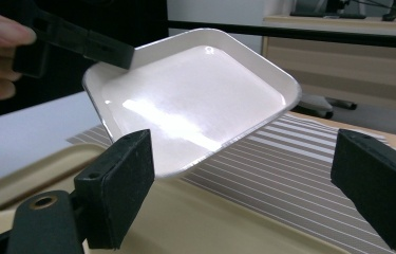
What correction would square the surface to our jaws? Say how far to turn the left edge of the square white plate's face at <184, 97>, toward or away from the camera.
turn it away from the camera by 2°
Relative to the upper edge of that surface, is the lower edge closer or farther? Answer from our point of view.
closer
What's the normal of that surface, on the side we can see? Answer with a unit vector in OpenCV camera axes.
x=-0.04, y=-0.61, z=-0.79
